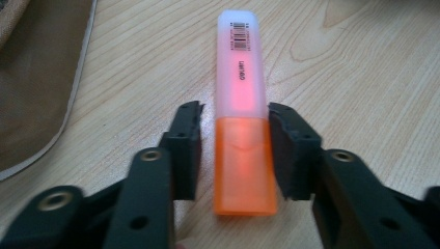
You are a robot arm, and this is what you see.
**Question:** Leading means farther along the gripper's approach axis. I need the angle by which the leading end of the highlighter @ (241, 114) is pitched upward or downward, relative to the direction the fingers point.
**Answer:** 44 degrees upward

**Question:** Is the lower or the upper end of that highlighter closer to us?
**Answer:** the lower end

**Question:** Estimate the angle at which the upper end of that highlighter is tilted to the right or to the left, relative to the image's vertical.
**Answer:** 3 degrees to the left

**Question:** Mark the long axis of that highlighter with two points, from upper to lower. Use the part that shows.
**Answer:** (236, 9) and (246, 215)

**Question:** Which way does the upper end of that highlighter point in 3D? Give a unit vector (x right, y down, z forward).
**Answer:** [0.00, -0.88, 0.48]

